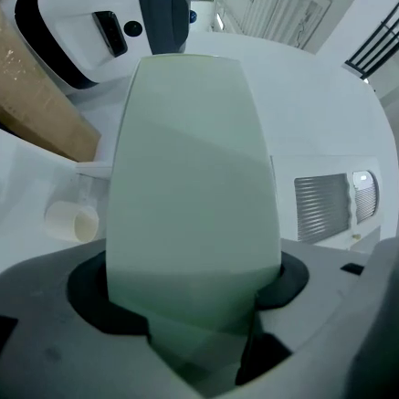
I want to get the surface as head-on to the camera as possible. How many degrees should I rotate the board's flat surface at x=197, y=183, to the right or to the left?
Turn it left by 6 deg
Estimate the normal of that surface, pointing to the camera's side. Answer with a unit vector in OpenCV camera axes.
x=0.11, y=-0.05, z=-0.99
